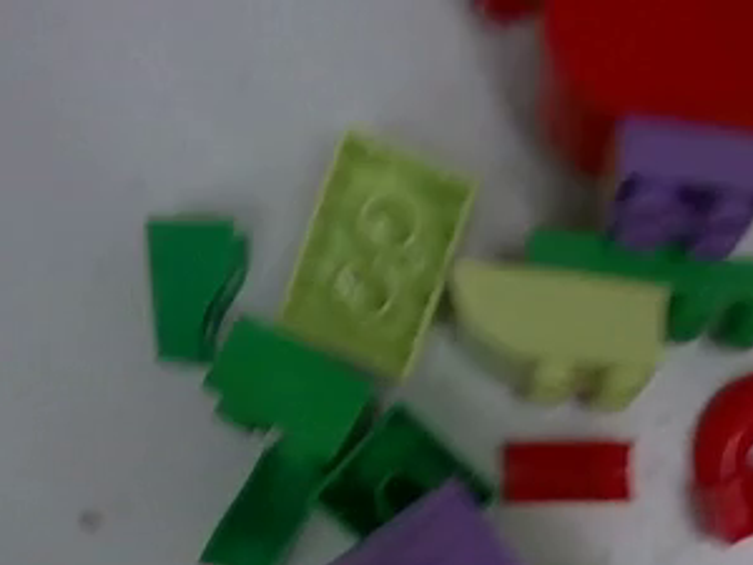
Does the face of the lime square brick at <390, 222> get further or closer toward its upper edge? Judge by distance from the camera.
Further

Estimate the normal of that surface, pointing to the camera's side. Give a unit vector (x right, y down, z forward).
(-0.12, -0.18, -0.98)

